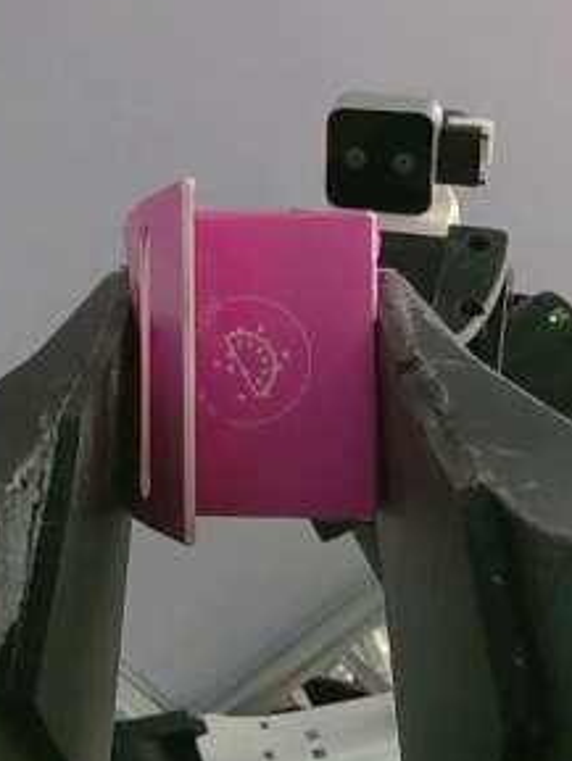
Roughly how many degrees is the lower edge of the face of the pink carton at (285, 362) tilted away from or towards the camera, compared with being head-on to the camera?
Towards by 1 degree.
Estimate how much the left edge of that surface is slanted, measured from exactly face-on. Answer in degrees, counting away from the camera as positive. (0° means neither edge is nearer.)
-5
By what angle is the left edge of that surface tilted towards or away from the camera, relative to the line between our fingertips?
Towards by 5 degrees.
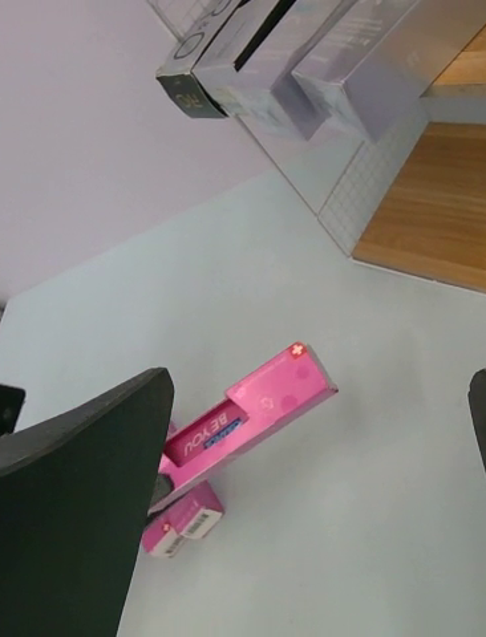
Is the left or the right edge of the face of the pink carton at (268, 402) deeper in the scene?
Left.
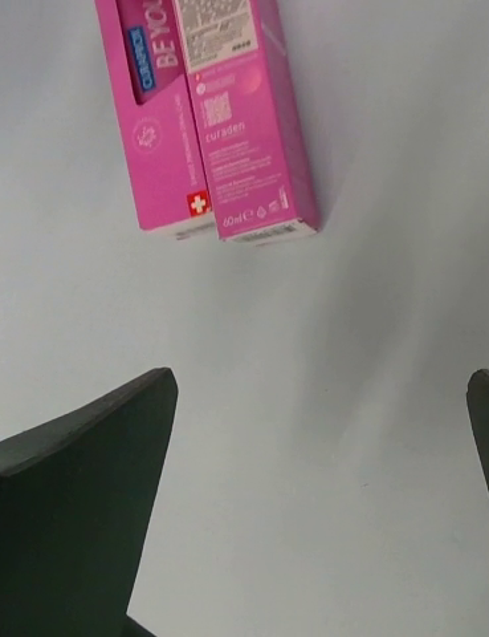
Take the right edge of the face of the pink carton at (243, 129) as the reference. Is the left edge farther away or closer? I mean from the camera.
Farther away.
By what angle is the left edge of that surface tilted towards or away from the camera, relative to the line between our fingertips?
Away by 15 degrees.
